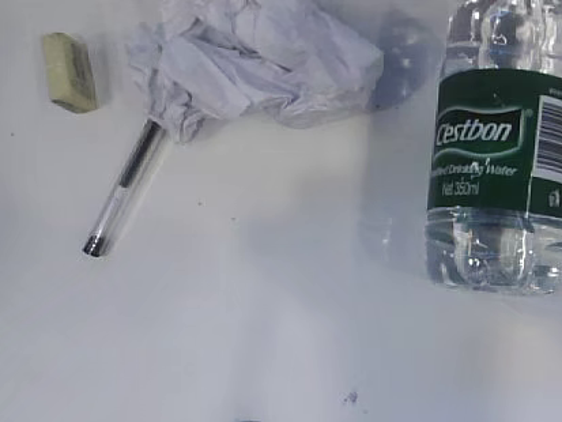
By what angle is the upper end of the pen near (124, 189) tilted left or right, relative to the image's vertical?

27° right.

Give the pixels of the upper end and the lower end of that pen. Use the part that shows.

(157, 123) and (90, 255)

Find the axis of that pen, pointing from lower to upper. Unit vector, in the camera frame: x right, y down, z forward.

[0.46, -0.88, -0.06]

